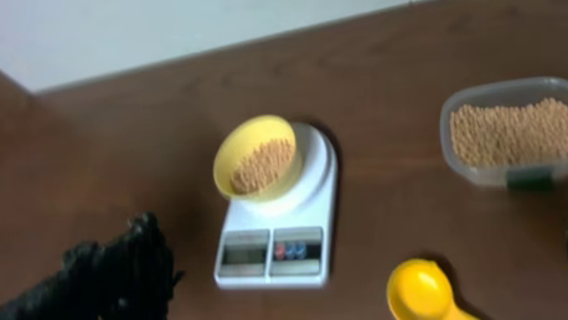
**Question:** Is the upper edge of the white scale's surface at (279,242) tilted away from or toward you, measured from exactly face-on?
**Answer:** away

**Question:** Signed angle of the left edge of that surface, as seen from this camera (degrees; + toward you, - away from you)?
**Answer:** -29

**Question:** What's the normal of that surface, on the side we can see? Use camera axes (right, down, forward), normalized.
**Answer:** [-0.46, -0.39, -0.80]

